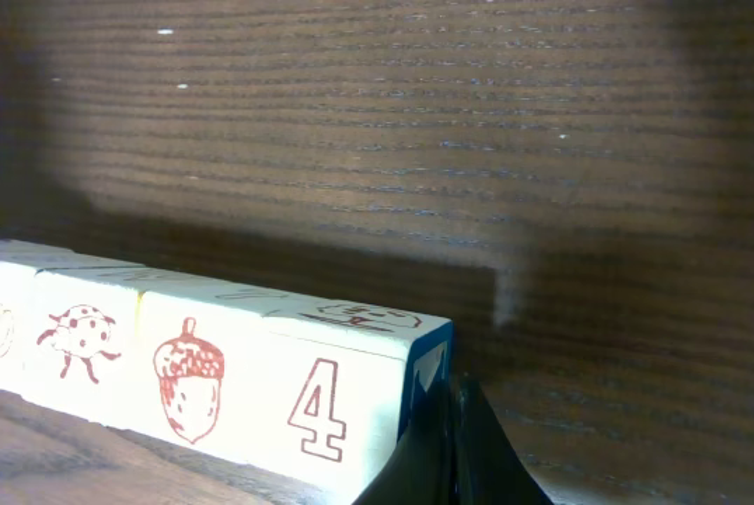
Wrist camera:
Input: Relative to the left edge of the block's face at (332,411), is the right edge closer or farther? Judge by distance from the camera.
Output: closer
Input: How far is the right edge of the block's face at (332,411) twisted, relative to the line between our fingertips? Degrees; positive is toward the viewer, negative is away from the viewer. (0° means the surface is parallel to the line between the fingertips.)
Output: 15
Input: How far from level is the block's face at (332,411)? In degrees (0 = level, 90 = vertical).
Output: 2 degrees
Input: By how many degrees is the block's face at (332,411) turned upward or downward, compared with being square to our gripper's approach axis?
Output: 23 degrees up
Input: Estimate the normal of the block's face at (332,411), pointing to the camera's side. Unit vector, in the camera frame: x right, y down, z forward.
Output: [-0.40, 0.02, -0.92]
